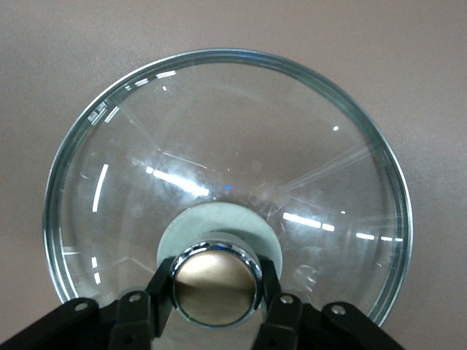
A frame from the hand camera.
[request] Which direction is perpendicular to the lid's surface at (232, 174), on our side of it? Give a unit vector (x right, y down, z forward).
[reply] x=-0.05, y=0.14, z=-0.99
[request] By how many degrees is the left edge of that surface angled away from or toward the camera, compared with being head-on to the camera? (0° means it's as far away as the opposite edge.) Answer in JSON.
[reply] {"direction": "away", "degrees": 3}
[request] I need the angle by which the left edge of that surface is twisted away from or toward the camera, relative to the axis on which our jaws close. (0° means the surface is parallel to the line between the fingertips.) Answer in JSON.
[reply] {"direction": "away", "degrees": 3}
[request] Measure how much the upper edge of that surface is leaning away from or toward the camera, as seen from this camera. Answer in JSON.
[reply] {"direction": "toward", "degrees": 8}
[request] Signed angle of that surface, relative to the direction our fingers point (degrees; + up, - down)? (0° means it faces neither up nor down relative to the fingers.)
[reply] -3
